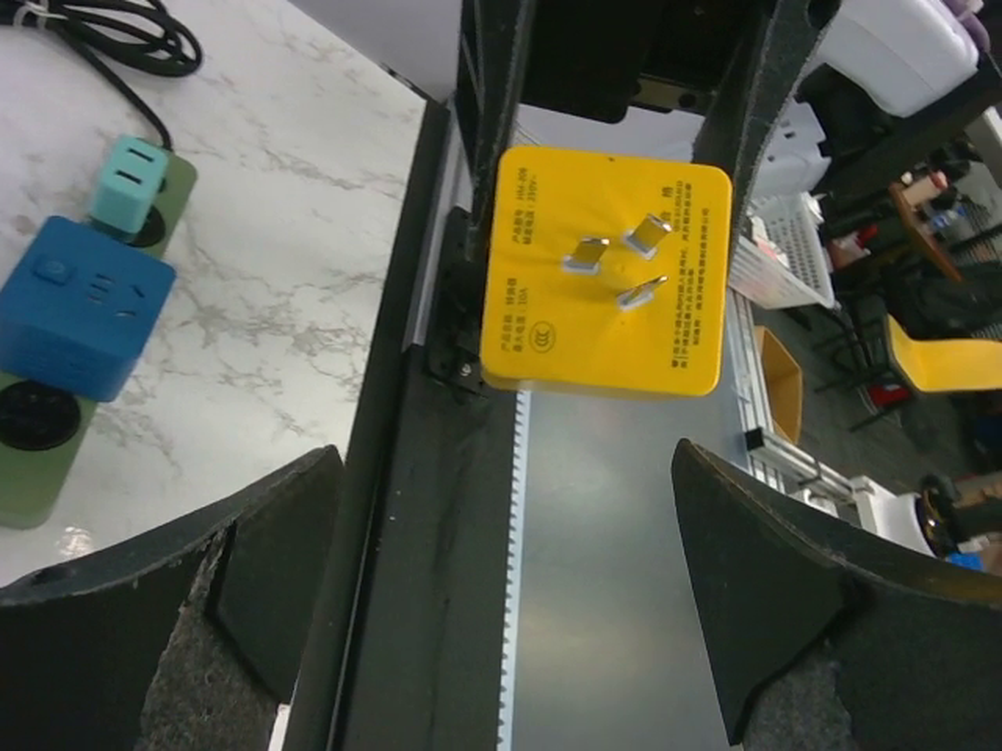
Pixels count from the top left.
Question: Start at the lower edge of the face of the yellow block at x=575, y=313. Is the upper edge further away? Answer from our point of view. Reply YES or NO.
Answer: YES

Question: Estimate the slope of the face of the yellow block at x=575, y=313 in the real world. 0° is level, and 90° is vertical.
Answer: 43°

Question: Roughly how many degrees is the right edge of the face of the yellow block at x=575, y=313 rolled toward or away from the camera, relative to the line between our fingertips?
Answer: Away by 3°

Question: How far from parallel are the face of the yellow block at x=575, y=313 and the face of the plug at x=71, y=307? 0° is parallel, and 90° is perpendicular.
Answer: 44°

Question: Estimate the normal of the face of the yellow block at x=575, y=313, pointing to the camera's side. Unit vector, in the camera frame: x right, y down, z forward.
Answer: x=0.03, y=-0.10, z=-0.99

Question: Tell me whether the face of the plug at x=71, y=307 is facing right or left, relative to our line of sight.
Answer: Right

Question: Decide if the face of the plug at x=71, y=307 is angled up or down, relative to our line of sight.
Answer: Up

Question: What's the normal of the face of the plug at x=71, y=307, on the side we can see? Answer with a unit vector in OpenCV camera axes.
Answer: x=0.64, y=-0.38, z=-0.67

